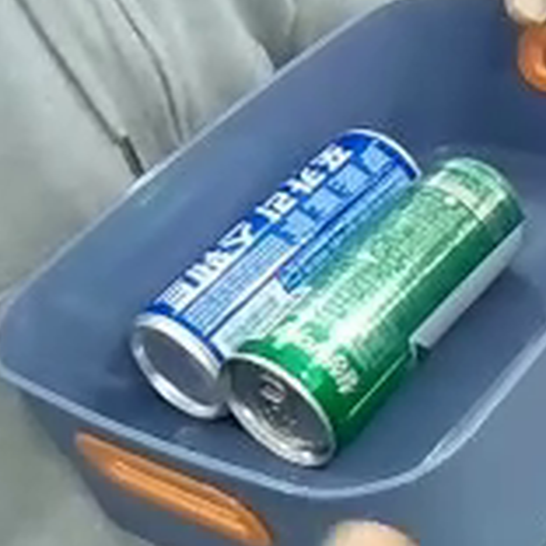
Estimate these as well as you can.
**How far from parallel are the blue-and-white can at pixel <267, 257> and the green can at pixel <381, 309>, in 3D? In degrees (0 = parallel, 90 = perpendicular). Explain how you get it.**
Ends: right <394, 139>; left <144, 379>
Axis, left to right (right, down, forward): [0.62, -0.62, 0.48]
Other ends: upper <508, 181>; lower <258, 441>
Other axis, lower to upper: [0.63, -0.63, 0.46]
Result: 1 degree

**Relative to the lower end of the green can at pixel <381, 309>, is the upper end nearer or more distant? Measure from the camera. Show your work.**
Ends: upper <508, 181>; lower <258, 441>
Axis, lower to upper (right, down, forward): [0.63, -0.63, 0.46]
Result: More distant

